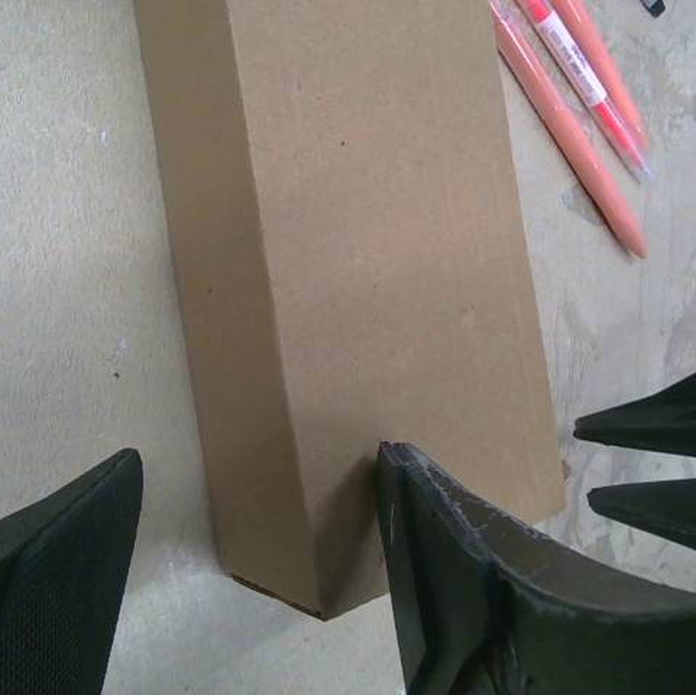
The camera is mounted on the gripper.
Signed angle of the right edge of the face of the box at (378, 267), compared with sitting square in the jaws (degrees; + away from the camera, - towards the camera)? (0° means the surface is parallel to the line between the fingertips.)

29

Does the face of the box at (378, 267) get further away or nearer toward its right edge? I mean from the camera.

further away

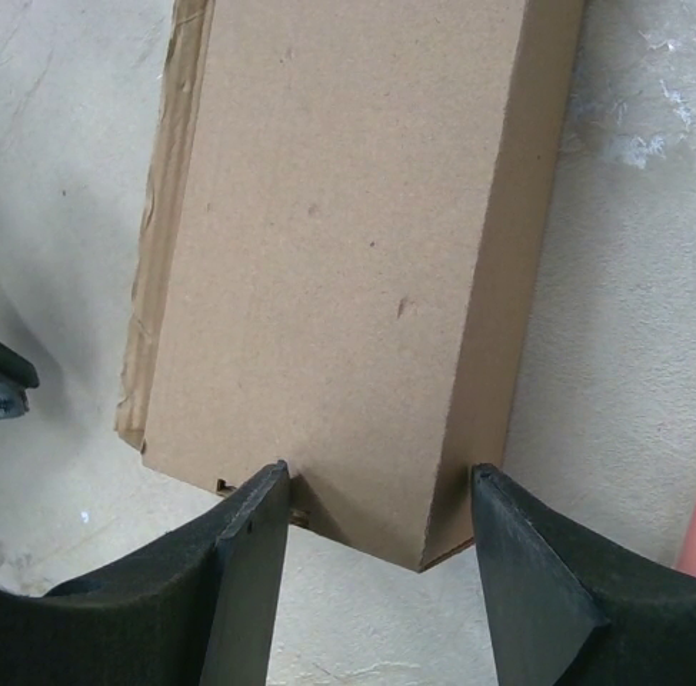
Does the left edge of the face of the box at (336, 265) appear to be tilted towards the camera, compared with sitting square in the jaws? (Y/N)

N

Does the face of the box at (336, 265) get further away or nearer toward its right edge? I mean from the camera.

nearer

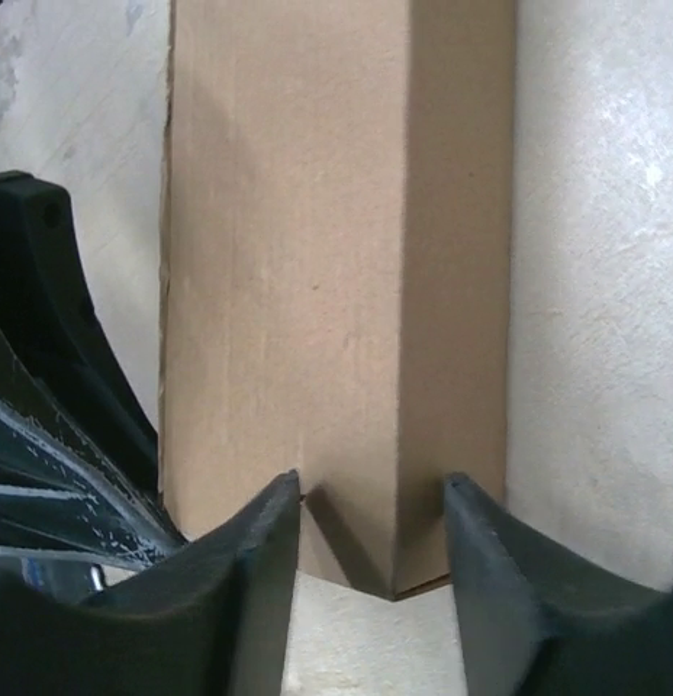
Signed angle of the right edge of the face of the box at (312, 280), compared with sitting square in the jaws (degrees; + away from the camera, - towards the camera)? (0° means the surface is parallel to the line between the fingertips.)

-38

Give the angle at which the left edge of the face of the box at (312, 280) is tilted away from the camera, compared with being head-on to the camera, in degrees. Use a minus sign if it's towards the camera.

44

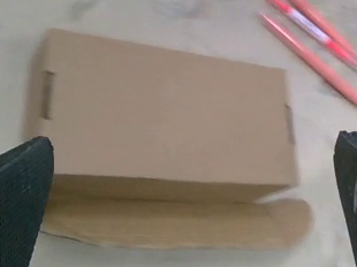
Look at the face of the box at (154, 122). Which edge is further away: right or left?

right

